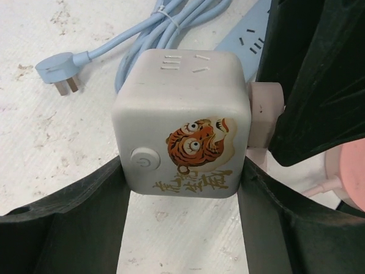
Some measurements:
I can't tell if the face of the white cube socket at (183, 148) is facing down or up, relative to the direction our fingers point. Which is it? Up
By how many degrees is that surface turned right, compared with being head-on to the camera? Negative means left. -4
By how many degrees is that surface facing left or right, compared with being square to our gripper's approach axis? Left by 1 degree
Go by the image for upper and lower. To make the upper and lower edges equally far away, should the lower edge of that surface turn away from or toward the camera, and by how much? Turn it toward the camera by 40 degrees
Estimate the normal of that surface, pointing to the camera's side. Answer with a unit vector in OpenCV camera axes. (-0.06, 0.61, -0.79)
